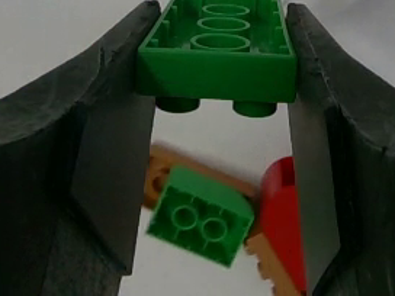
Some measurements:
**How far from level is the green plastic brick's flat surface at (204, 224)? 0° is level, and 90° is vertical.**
3 deg

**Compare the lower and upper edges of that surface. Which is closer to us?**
The upper edge

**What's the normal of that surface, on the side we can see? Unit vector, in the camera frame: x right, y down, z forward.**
[-0.12, 0.42, -0.90]

